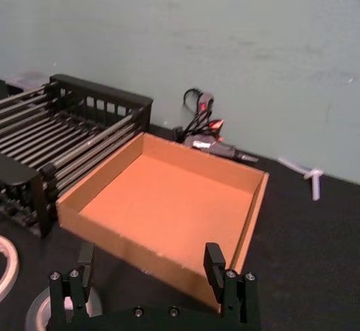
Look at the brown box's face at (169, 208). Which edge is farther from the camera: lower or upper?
upper
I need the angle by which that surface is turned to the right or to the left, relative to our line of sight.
right by 11 deg
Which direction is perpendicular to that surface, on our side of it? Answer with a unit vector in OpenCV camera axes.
(0.14, -0.82, -0.56)
